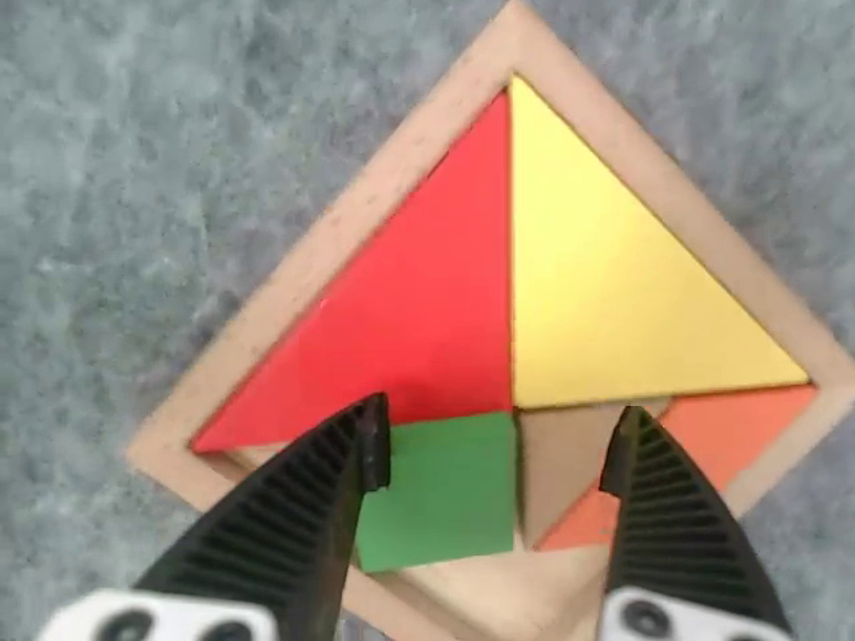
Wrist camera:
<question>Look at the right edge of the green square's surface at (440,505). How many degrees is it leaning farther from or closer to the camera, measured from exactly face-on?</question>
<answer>8° farther</answer>
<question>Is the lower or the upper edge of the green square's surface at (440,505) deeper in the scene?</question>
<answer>lower</answer>
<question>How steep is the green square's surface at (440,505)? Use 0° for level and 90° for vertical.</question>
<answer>4°</answer>
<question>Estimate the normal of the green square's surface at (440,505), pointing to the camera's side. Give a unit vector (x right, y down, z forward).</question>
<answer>x=0.10, y=0.29, z=-0.95</answer>
